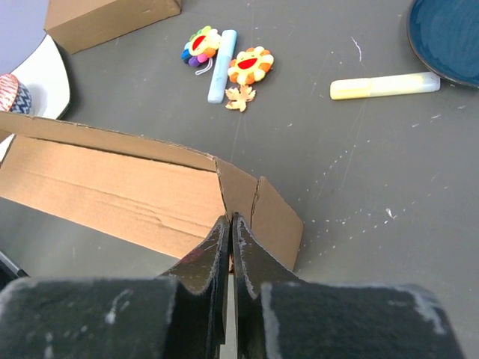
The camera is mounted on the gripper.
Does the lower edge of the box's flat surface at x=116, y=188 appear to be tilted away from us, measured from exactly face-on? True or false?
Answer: False
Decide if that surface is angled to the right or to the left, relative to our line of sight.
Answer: Left
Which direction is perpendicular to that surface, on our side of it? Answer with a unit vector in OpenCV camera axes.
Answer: [-0.34, -0.30, -0.89]
